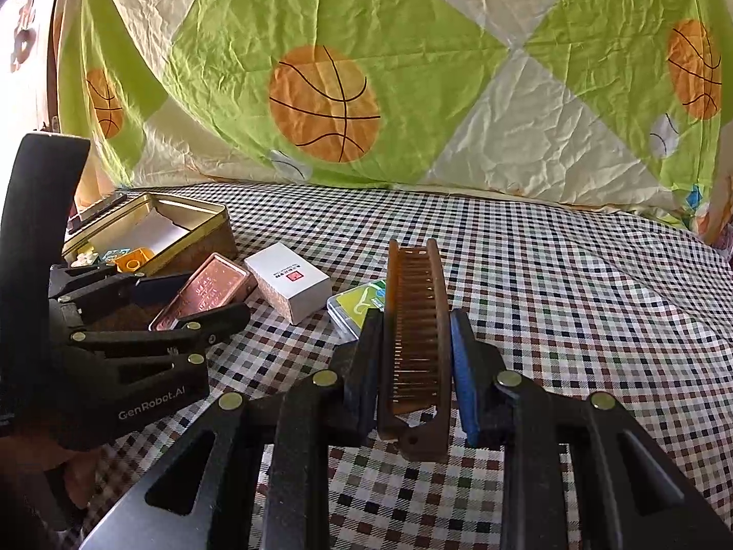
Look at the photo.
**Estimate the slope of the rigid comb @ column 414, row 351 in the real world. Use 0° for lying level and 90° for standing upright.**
11 degrees

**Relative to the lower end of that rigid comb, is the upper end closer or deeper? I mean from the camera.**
Deeper

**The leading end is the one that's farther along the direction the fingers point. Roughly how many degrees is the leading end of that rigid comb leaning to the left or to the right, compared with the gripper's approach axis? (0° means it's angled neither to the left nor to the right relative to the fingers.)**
Right by 1 degree

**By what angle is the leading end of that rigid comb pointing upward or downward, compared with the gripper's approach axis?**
Up by 27 degrees

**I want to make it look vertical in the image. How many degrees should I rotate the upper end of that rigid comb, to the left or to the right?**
Turn it left by 1 degree

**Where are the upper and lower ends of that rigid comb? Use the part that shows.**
column 415, row 239 and column 412, row 462

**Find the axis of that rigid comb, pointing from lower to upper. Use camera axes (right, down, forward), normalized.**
x=0.12, y=-0.75, z=0.65

